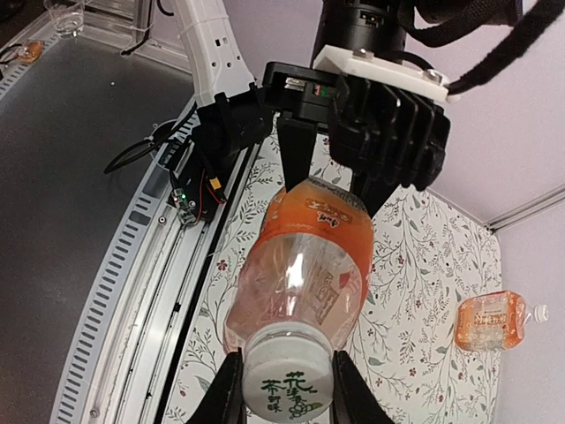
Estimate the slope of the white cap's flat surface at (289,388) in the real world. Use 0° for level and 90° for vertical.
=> 37 degrees
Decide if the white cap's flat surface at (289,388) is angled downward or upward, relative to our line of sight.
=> down
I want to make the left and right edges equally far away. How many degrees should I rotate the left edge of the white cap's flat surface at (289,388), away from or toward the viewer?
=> turn it away from the viewer by 2 degrees
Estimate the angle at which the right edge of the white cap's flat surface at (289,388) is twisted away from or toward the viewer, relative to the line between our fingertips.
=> away by 1 degree
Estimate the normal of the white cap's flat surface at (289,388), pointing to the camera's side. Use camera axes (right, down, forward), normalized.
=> [0.01, 0.13, -0.99]
